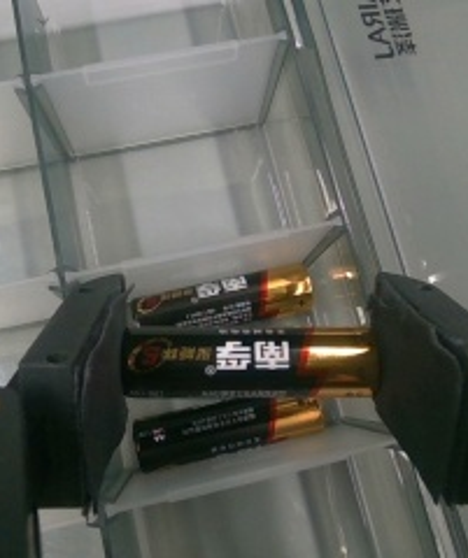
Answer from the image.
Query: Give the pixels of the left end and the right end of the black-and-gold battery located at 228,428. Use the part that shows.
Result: 134,444 and 321,412
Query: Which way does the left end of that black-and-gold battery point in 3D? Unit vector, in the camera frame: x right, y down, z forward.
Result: (-0.98, 0.15, -0.11)
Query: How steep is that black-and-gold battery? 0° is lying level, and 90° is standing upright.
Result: 0 degrees
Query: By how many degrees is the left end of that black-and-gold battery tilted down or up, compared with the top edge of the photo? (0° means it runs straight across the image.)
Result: Down by 10 degrees
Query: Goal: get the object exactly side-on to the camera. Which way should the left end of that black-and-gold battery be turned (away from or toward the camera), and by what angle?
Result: Turn it away from the camera by 3 degrees
